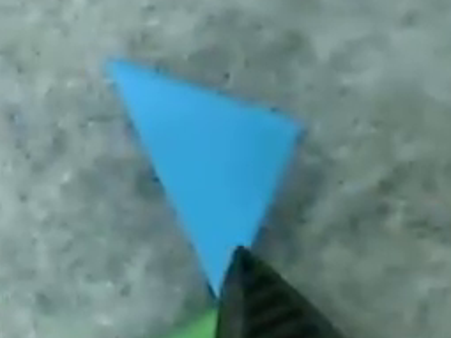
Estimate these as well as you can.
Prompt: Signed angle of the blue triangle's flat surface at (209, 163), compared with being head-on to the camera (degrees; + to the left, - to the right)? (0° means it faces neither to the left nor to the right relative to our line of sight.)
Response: -2

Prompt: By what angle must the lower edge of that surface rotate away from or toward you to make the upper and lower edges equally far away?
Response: turn it toward me by 6 deg

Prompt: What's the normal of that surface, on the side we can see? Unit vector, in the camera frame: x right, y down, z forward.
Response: [0.05, 0.11, -0.99]

